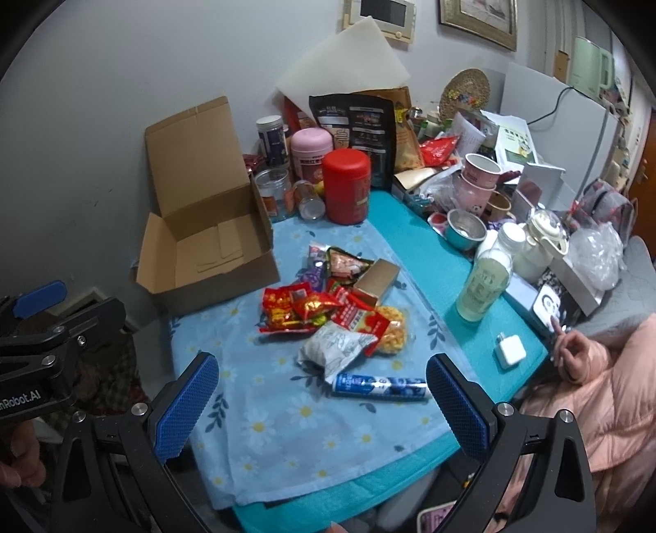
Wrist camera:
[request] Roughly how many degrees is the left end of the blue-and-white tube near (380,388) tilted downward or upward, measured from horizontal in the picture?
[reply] Up by 4°
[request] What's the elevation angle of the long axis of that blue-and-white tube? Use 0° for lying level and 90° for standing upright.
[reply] 1°
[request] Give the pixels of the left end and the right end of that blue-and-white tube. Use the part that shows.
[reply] (330,384) and (431,390)
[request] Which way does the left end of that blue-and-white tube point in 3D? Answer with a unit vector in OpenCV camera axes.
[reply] [-0.99, -0.07, 0.14]
